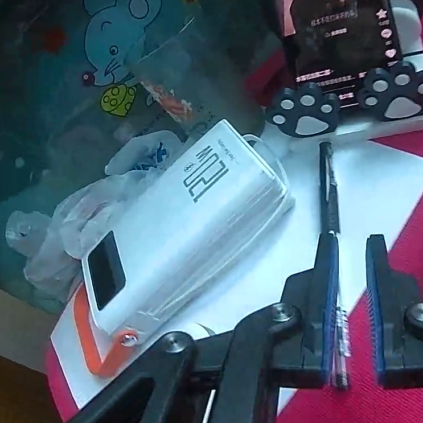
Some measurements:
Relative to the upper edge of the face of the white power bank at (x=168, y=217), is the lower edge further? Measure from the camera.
No.
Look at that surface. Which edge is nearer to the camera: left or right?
Right.
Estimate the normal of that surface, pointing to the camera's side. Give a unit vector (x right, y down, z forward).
[-0.57, -0.44, -0.69]
